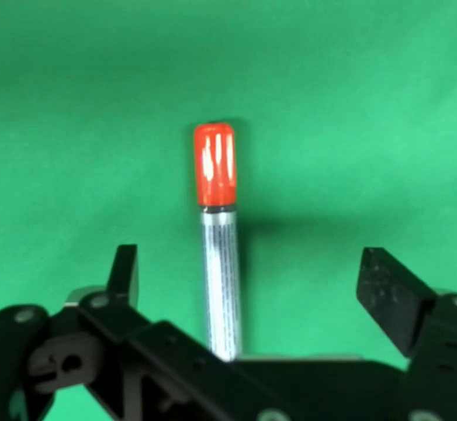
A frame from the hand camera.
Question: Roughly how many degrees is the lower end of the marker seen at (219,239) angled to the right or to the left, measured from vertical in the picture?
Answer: right by 3 deg

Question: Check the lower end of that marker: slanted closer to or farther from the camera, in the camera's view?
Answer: farther

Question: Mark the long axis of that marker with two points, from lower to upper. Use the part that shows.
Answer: (225,361) and (214,123)

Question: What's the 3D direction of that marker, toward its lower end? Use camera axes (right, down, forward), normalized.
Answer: (0.04, 0.97, 0.22)

